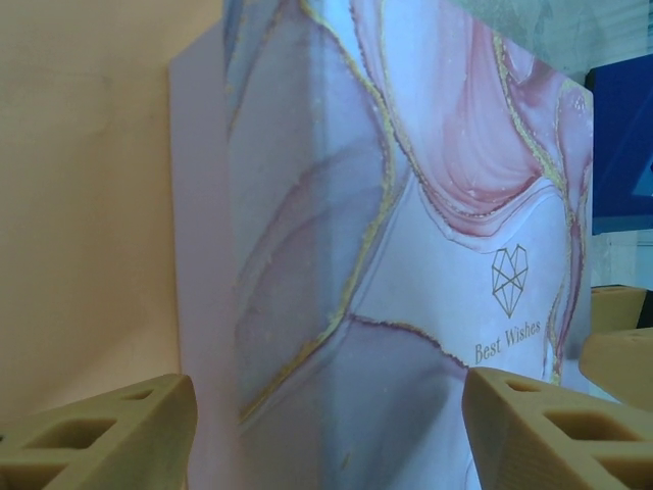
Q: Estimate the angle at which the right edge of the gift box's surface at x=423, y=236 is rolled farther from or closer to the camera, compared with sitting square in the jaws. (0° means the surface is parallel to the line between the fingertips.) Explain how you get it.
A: Normal (right, down, forward): [0.67, 0.03, -0.75]
Line between the fingertips: [1.00, 0.01, 0.00]
Result: farther from the camera by 42 degrees
